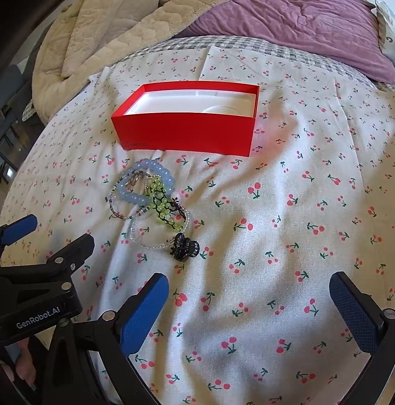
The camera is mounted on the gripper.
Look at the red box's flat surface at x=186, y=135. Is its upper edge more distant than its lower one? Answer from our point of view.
No

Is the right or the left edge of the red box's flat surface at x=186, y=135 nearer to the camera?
Right

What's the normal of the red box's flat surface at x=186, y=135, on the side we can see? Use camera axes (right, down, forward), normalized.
(-0.21, 0.84, -0.50)

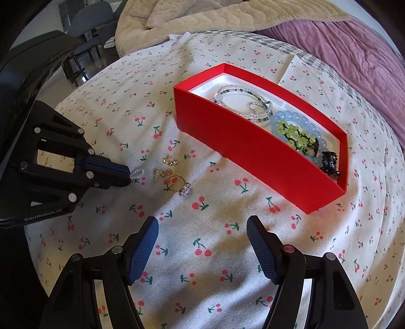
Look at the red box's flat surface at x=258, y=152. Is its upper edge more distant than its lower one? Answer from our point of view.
No

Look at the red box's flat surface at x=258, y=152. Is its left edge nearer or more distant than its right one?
More distant

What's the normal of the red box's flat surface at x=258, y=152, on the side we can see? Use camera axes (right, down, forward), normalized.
(-0.61, 0.64, -0.46)

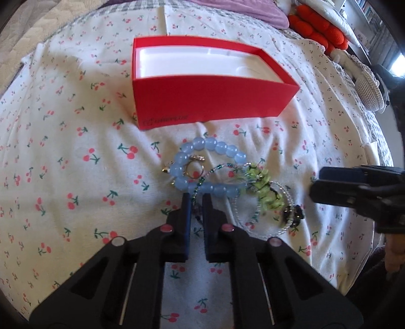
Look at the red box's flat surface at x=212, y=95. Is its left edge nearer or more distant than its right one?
Nearer

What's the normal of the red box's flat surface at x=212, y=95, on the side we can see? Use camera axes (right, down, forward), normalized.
(0.30, 0.89, -0.35)

